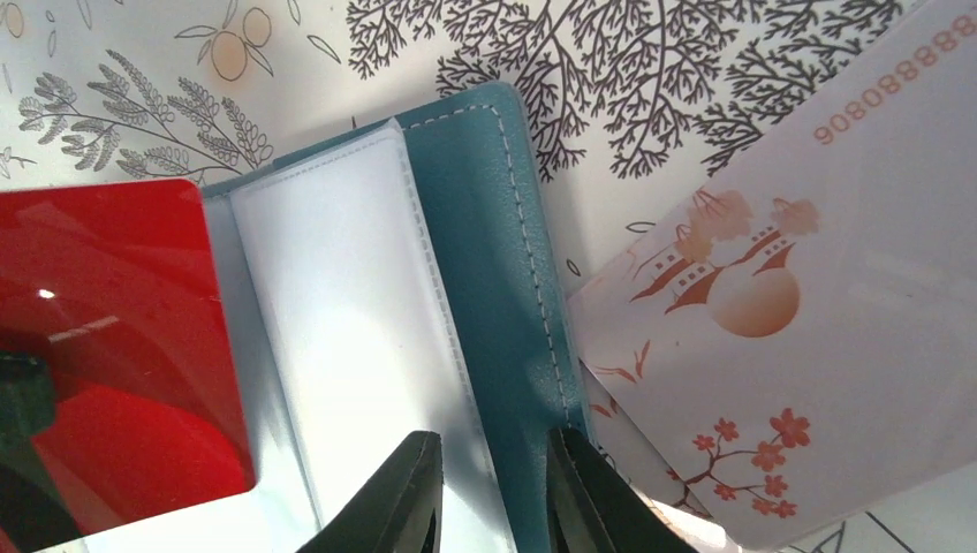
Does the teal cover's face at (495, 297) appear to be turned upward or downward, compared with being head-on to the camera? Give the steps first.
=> Normal (right, down, forward): x=-0.35, y=0.19, z=-0.92
Result: down
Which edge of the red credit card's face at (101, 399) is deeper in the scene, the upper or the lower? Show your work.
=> Normal (right, down, forward): x=0.50, y=0.40, z=-0.77
Result: lower
